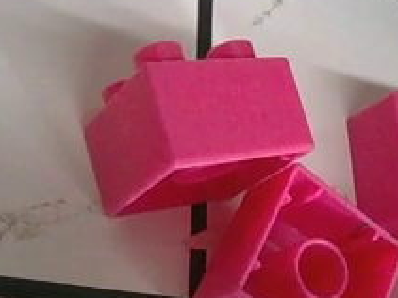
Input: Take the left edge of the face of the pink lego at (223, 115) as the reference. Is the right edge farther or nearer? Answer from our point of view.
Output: Farther
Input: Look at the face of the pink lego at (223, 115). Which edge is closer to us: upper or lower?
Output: Lower
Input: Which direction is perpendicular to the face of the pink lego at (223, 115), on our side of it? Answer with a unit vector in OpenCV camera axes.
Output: (0.45, -0.34, -0.82)
